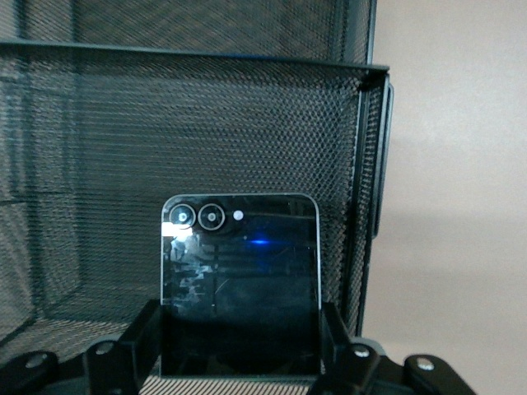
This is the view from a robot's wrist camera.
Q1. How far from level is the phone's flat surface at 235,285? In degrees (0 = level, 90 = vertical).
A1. 15°

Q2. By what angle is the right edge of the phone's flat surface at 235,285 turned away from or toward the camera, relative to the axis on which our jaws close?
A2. 0°

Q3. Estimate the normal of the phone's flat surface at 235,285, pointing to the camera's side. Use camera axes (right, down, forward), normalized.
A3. [0.00, -0.12, -0.99]

